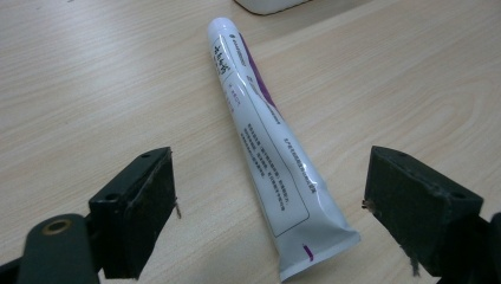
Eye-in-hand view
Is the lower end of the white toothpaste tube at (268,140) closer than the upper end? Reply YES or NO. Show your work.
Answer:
Ends: lower (323,263); upper (214,19)
Axis, upper to lower (right, down, forward): [0.32, 0.80, -0.51]
Result: YES
